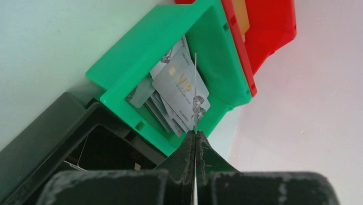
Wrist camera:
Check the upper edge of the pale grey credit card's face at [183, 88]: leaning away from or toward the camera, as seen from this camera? toward
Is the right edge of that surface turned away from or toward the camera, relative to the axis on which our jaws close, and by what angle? 49 deg away
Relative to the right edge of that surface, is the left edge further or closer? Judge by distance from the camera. closer
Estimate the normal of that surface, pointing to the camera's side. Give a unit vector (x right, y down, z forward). [0.70, 0.30, -0.65]
